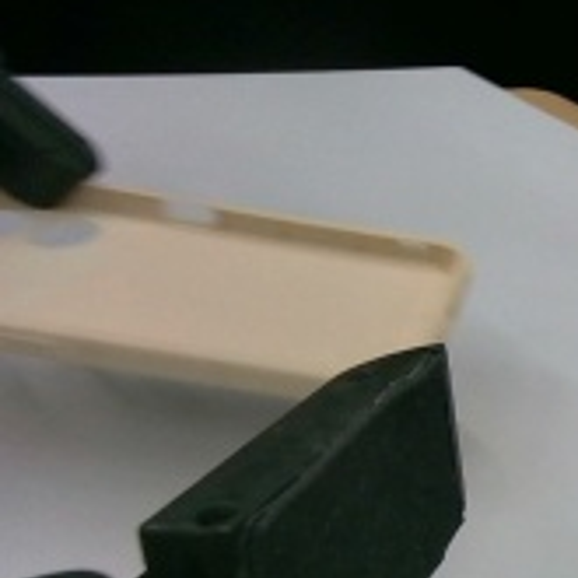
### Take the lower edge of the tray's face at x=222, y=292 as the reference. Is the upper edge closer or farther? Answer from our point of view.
Farther.

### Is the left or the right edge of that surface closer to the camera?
Right.

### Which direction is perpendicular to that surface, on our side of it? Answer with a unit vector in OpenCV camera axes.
(-0.09, -0.81, -0.58)

